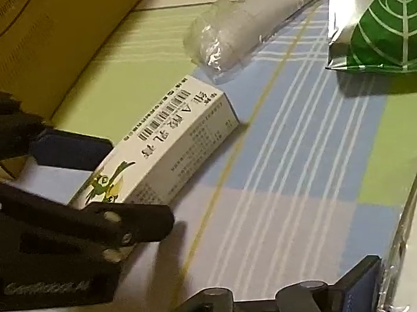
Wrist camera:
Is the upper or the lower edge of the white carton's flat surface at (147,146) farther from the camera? the upper edge
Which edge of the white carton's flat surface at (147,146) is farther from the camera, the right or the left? the left edge
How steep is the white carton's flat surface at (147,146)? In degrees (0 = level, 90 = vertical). 6 degrees
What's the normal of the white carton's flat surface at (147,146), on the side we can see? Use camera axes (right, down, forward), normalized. x=-0.35, y=-0.62, z=-0.70
